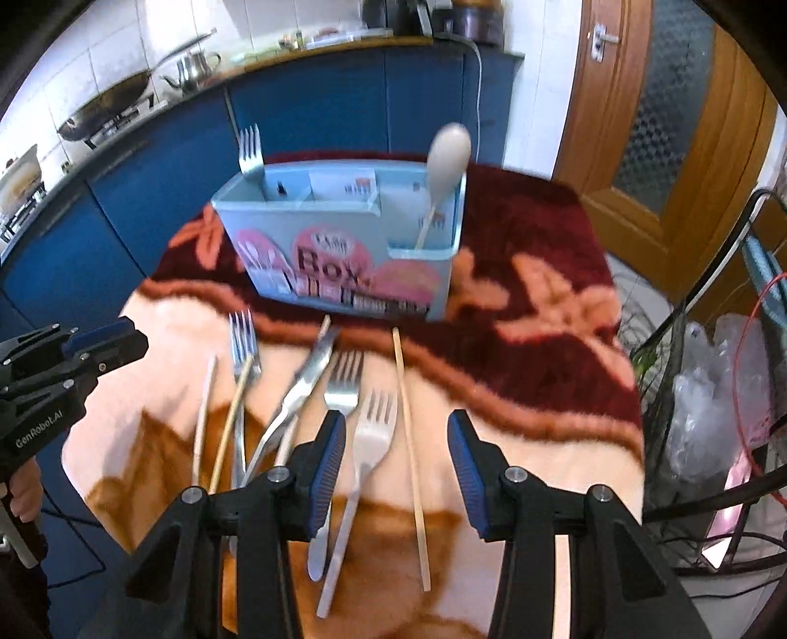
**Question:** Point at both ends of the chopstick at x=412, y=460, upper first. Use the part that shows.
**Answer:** x=395, y=327 and x=428, y=591

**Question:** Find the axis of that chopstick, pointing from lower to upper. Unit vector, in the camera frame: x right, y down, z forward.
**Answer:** [-0.10, -0.80, 0.60]

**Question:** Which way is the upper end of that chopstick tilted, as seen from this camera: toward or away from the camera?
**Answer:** away

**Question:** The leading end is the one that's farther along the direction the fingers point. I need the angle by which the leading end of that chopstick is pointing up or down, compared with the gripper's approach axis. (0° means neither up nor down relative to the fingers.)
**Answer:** 42 degrees up

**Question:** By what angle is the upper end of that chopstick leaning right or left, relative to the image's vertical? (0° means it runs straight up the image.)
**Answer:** 7 degrees left

